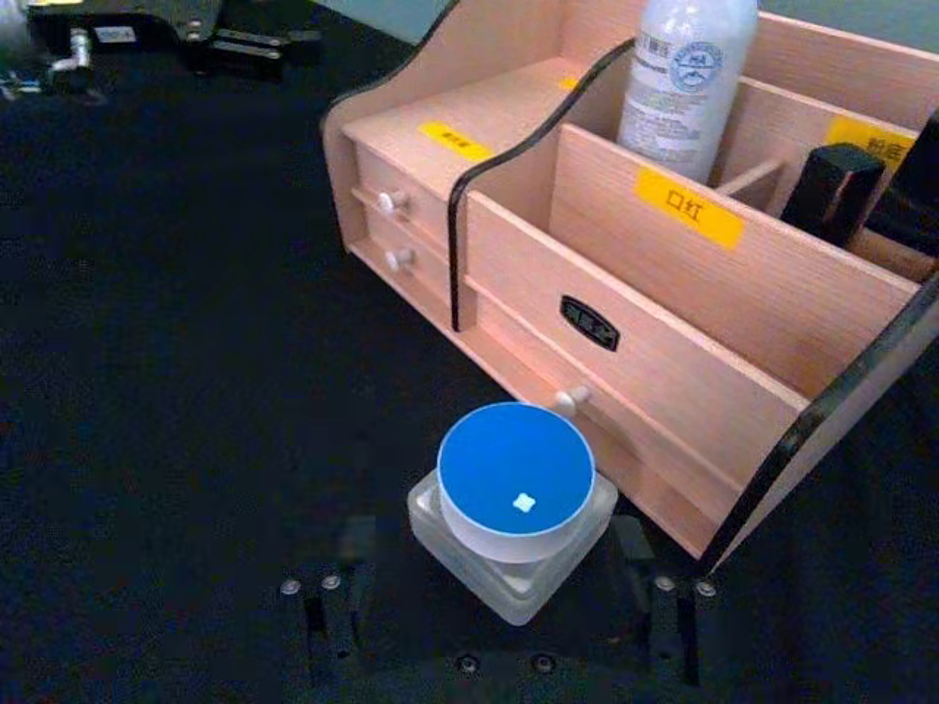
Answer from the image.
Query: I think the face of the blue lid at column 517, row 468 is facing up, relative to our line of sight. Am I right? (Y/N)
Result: Y
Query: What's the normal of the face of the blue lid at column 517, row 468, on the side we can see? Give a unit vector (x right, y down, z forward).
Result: [-0.02, -0.69, -0.72]
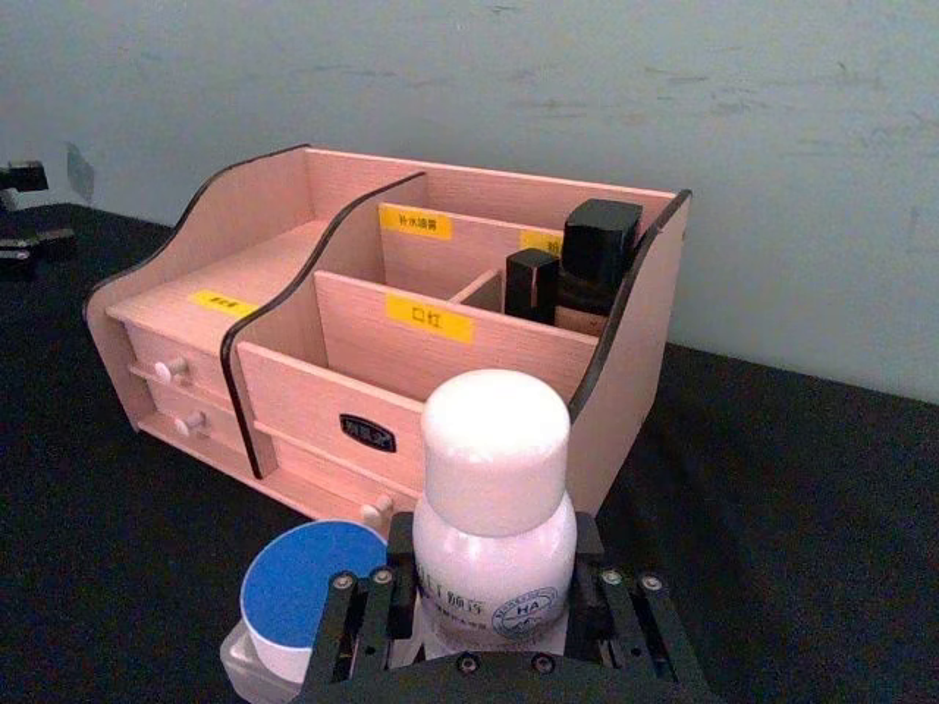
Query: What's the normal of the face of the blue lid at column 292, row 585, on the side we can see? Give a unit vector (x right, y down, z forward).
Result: [0.00, -0.86, -0.51]
